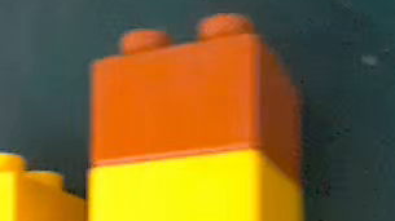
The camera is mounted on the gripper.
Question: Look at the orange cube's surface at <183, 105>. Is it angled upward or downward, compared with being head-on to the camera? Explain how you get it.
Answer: Normal (right, down, forward): (-0.30, -0.34, -0.89)
Result: up

